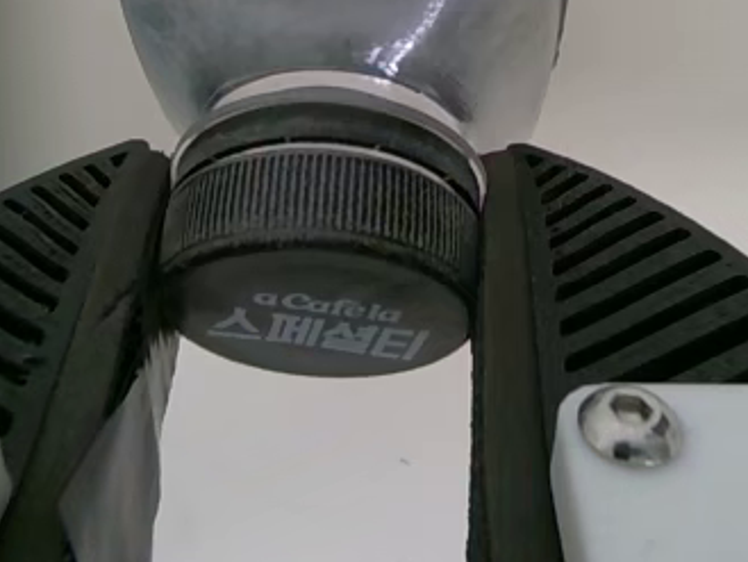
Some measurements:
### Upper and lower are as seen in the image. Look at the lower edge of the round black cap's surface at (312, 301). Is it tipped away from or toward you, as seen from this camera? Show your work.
Normal (right, down, forward): [-0.05, 0.82, -0.57]
Result: Away

